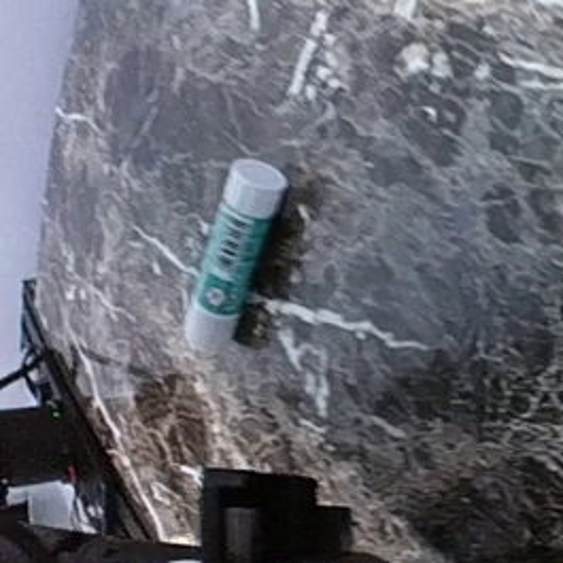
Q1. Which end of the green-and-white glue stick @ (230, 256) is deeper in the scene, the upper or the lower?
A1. The lower end

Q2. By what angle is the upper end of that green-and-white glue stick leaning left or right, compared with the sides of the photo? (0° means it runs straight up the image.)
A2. Right by 18°

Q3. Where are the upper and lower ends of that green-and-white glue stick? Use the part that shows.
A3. (263, 162) and (202, 351)

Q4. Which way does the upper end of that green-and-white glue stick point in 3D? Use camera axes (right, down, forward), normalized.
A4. (0.31, -0.80, -0.51)

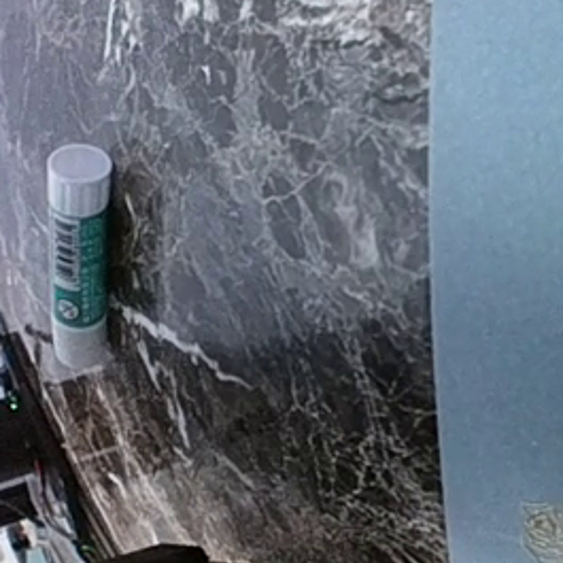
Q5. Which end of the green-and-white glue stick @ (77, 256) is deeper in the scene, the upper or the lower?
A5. The lower end

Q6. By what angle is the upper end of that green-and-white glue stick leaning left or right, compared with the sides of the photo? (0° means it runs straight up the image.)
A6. Left by 1°

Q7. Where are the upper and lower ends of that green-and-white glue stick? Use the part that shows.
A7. (78, 145) and (84, 368)

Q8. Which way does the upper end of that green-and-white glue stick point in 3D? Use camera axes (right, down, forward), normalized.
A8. (0.14, -0.78, -0.61)

